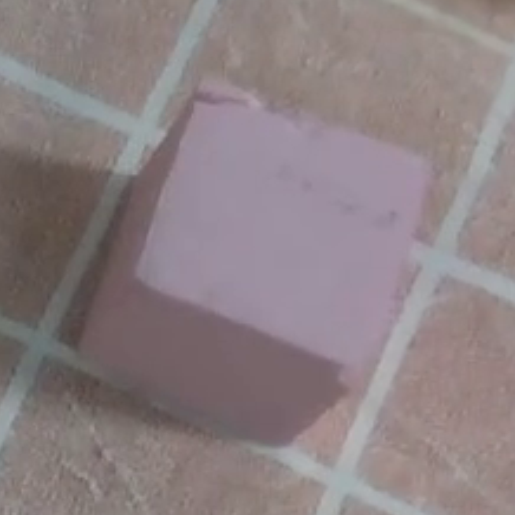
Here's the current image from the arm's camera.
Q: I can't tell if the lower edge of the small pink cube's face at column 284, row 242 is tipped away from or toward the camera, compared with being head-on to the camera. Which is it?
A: Toward the camera.
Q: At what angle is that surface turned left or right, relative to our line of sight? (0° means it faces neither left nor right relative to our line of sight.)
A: Right by 21 degrees.
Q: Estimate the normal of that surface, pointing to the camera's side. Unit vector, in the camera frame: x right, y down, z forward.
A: (0.32, -0.39, -0.86)
